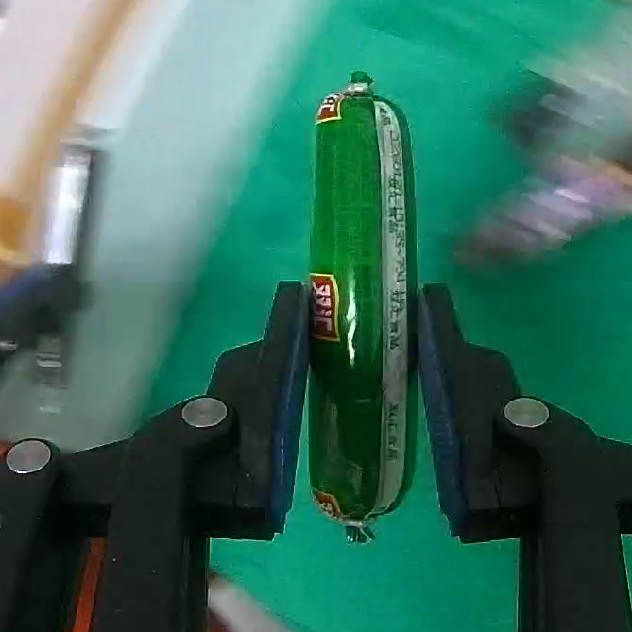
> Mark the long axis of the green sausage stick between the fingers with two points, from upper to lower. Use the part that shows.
(363, 73) and (362, 541)
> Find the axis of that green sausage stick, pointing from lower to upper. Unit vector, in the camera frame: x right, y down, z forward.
x=0.02, y=-1.00, z=0.03
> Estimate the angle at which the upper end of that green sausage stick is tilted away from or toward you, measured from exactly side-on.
Away by 3°
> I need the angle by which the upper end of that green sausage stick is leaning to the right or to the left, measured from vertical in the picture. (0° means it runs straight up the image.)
0°
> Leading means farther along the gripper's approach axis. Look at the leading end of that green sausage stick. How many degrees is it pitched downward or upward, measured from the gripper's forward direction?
Up by 57°
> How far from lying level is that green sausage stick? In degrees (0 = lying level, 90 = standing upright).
8°
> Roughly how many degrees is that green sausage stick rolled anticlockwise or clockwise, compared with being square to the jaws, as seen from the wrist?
0°
